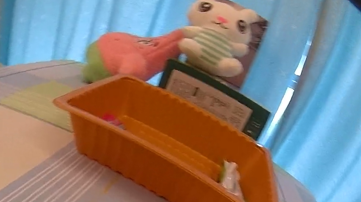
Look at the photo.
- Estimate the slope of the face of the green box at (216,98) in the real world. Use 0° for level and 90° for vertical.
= 84 deg.
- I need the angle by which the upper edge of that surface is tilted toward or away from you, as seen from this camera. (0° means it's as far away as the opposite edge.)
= 4 deg toward me.
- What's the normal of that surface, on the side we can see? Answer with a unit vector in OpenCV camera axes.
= [-0.08, 0.09, -0.99]
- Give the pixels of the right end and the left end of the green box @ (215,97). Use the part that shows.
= (263,128) and (164,70)
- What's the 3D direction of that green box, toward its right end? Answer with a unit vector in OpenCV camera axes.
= [0.89, 0.45, -0.03]
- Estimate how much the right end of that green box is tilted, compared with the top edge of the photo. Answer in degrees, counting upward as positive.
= -30
